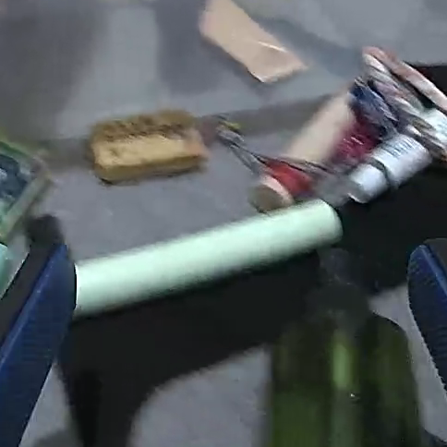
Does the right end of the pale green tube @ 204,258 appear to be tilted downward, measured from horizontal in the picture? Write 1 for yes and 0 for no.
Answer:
0
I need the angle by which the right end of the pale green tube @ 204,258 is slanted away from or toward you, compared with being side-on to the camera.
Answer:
18 deg away
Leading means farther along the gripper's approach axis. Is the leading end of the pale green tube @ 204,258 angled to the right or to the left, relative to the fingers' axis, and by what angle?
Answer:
64 deg right
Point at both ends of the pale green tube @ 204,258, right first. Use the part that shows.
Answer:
338,216 and 68,295
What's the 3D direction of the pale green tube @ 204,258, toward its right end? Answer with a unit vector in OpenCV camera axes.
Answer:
[0.91, -0.26, 0.34]
